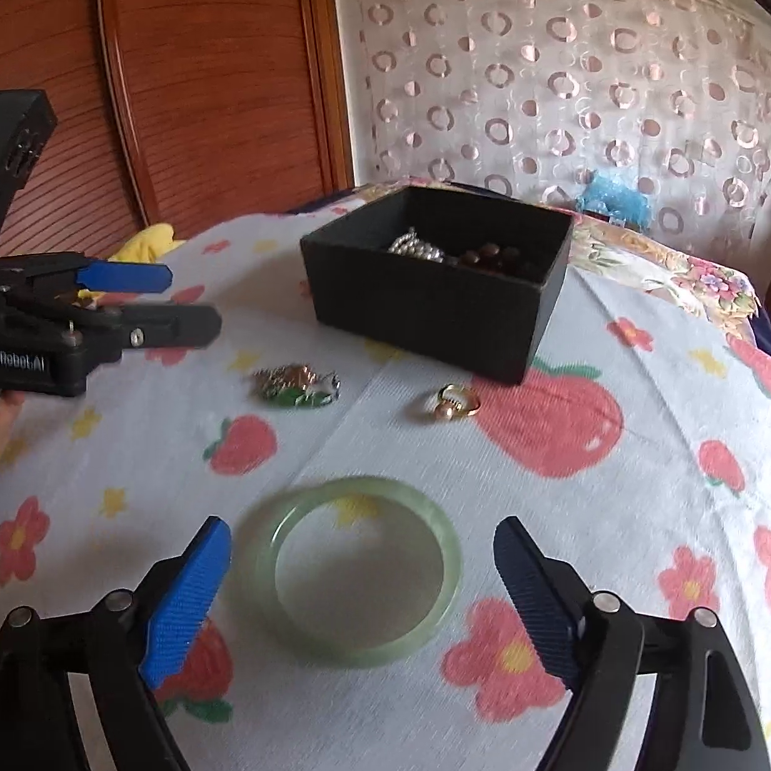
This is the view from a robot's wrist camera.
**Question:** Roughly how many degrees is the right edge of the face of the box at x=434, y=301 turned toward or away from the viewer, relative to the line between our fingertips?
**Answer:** toward by 33°

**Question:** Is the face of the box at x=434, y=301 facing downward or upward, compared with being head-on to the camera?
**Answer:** down

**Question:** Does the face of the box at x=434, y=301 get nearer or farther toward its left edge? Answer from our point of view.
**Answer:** farther

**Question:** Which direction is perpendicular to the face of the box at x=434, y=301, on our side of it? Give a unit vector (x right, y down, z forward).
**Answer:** [-0.51, 0.61, -0.61]

